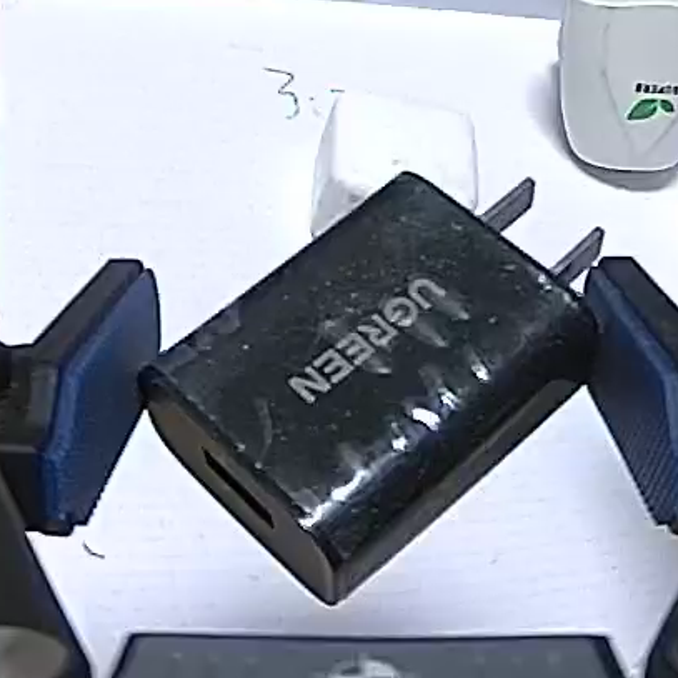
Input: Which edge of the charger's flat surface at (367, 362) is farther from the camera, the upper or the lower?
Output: the upper edge
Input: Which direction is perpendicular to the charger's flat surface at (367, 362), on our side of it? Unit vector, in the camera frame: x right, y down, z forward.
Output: [0.03, -0.47, -0.88]
